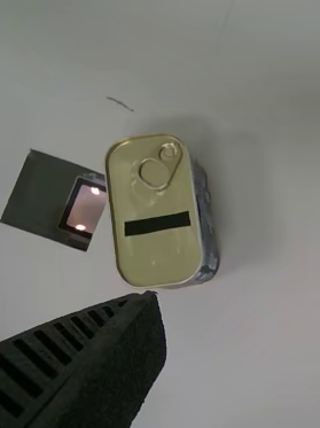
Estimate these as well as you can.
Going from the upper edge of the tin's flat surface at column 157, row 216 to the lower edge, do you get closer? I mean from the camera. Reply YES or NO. YES
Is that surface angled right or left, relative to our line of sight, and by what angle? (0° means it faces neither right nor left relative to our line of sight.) 22 degrees left
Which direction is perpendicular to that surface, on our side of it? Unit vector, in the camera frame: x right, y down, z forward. x=-0.37, y=-0.21, z=-0.91
